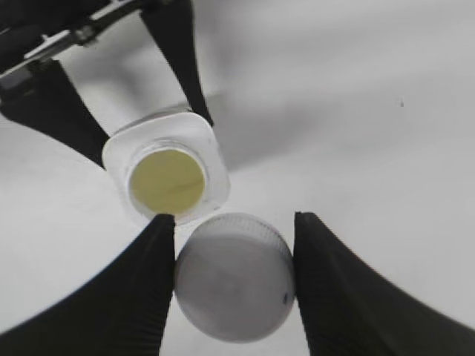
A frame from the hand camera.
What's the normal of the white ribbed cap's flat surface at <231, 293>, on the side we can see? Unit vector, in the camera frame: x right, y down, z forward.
[-0.13, 0.23, -0.96]
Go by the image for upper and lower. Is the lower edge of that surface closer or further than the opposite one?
Further.
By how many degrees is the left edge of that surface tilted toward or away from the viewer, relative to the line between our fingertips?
9° away.
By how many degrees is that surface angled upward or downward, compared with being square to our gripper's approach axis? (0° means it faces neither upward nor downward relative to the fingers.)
13° up.
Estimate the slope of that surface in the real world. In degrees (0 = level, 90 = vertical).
10°.
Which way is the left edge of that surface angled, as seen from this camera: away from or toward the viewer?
Away.
